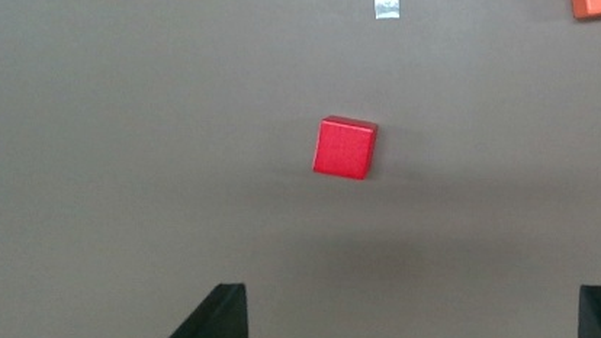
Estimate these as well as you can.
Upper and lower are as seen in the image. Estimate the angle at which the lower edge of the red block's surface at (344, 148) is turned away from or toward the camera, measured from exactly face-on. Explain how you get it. Normal (right, down, forward): x=-0.19, y=0.15, z=-0.97
Result: away by 7 deg
